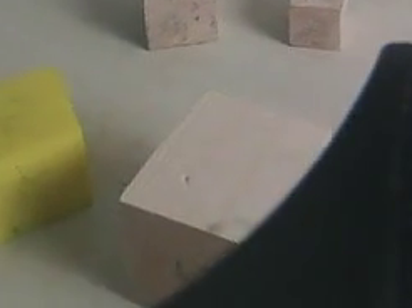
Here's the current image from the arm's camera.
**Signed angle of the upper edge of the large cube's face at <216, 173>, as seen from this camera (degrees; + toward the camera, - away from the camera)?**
-42

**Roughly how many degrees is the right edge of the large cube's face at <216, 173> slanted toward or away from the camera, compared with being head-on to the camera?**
Toward by 5°.

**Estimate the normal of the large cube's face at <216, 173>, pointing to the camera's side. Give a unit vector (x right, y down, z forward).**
(-0.08, -0.69, -0.72)

